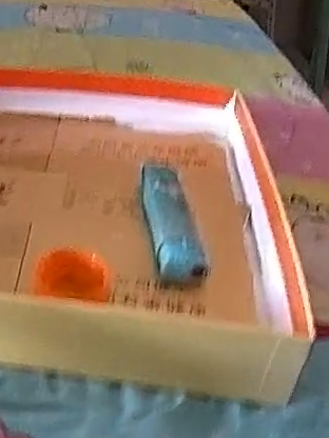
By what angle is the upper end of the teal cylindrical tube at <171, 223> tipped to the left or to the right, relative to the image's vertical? 16 degrees left
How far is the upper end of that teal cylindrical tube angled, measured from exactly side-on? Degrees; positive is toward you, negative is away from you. -53
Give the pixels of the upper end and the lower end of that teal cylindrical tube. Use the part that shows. <153, 161> and <188, 285>
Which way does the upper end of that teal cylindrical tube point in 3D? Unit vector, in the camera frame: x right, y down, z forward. [-0.15, -0.58, 0.80]
